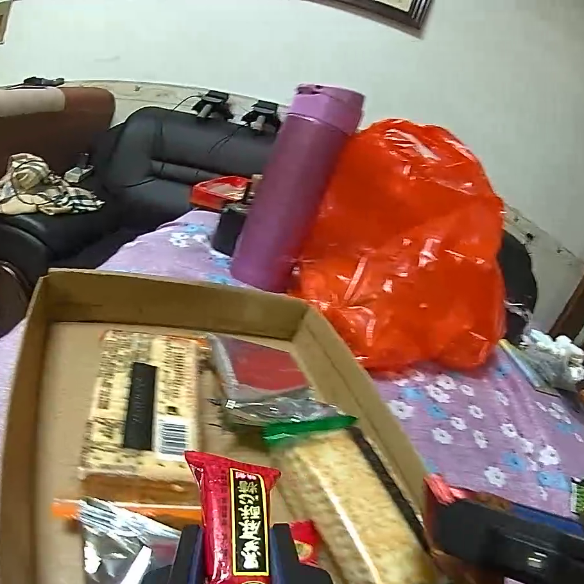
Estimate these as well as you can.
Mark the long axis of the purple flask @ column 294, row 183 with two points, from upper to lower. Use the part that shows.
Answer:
column 336, row 84 and column 254, row 286
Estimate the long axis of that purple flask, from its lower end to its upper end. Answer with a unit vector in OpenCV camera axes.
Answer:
x=0.38, y=-0.89, z=-0.25
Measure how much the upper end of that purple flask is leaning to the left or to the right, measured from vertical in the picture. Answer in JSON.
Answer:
{"direction": "right", "degrees": 22}
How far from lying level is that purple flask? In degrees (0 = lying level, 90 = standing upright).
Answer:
81 degrees
